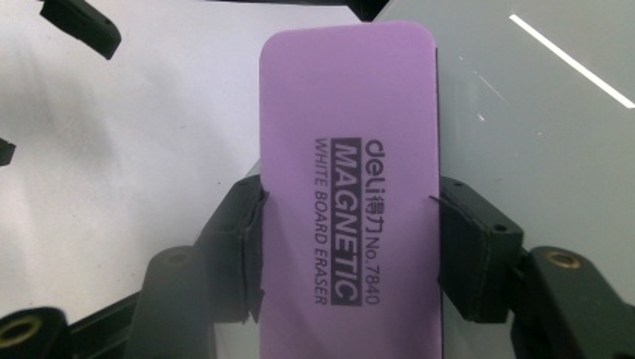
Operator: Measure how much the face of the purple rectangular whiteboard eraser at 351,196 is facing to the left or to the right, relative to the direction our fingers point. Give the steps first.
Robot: Normal (right, down, forward): x=-0.15, y=-0.04, z=-0.99
Fingers: x=-0.01, y=-0.31, z=0.95
Result: 10° to the left
